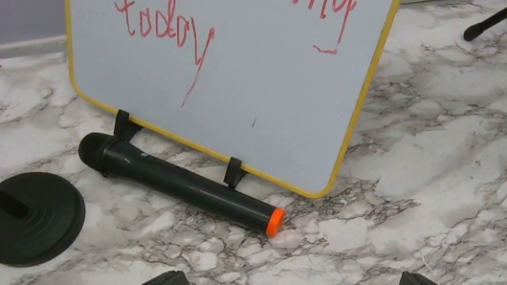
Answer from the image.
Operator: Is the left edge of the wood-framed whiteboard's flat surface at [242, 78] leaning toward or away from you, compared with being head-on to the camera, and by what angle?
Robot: Away from me by 28°.
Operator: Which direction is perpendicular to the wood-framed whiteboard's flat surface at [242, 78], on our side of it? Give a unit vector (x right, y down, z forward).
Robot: [-0.45, 0.24, -0.86]
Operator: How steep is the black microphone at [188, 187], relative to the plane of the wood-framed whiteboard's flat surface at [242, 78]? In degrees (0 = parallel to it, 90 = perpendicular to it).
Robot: 6°.
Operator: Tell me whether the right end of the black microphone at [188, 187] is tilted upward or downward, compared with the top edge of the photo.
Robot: Downward.
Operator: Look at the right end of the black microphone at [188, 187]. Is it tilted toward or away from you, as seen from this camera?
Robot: Toward me.
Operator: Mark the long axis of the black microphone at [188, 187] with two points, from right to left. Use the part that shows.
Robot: [280, 225] and [80, 142]
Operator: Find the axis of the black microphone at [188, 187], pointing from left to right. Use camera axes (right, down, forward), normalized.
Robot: [0.90, 0.35, -0.24]
